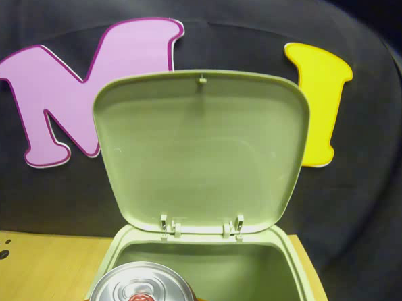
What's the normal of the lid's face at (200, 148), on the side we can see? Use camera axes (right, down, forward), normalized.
x=0.03, y=0.38, z=-0.92
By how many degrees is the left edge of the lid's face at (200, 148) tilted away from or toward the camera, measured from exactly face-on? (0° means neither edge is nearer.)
2° toward
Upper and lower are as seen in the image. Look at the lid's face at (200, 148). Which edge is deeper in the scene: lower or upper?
Lower
